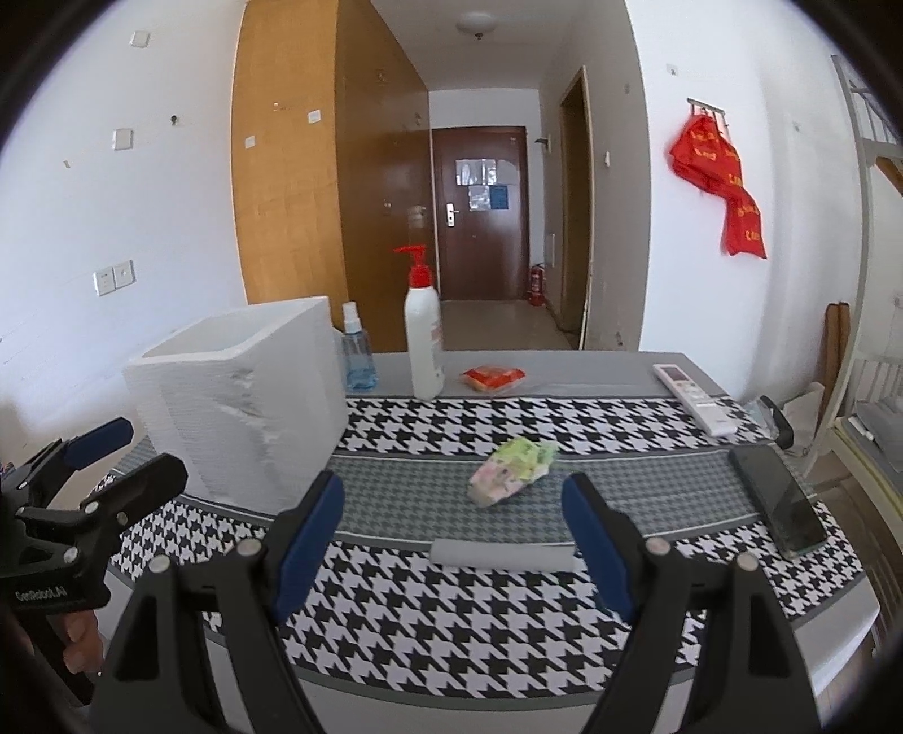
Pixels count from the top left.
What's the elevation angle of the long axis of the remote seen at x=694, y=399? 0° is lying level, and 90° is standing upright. 1°
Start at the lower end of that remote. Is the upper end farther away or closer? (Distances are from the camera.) farther away
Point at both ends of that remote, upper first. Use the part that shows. x=656, y=361 and x=730, y=438
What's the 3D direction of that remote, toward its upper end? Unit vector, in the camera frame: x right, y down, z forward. [0.05, -0.42, 0.91]
